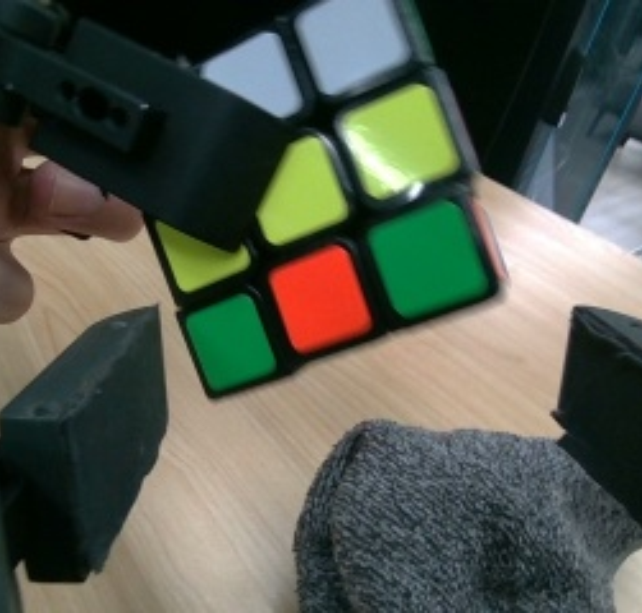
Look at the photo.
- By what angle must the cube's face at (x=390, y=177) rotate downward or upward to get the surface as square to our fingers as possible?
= turn it downward by 8°
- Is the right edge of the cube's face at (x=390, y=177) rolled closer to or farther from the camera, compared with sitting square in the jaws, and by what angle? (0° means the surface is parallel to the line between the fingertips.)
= closer to the camera by 17°
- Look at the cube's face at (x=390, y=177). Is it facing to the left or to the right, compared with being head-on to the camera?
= to the left
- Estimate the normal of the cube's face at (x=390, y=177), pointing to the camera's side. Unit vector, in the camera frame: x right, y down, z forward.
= [-0.29, 0.16, -0.94]
